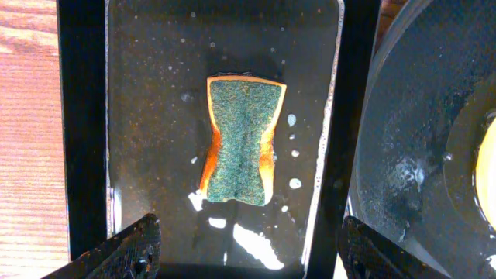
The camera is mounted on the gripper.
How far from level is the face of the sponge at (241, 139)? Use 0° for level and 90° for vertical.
1 degree
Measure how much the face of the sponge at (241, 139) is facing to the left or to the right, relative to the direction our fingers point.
3 degrees to the right
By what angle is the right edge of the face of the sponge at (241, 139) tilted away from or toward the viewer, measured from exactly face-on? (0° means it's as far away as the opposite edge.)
1 degree away from the viewer
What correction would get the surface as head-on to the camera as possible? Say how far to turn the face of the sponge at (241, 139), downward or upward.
Turn it 12 degrees upward
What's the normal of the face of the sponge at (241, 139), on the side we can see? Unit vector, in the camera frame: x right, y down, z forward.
(0.03, 0.20, -0.98)
